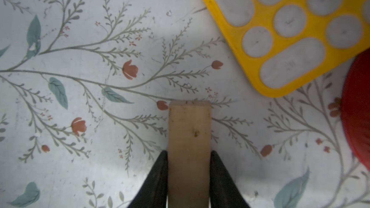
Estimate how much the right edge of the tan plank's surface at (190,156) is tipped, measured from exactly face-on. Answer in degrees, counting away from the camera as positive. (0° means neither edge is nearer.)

-2

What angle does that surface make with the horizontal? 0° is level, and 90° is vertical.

2°

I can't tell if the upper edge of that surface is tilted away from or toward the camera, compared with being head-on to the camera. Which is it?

toward the camera

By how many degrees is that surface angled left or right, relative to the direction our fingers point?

3° left

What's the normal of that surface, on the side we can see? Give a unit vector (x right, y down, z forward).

[-0.07, 0.19, -0.98]

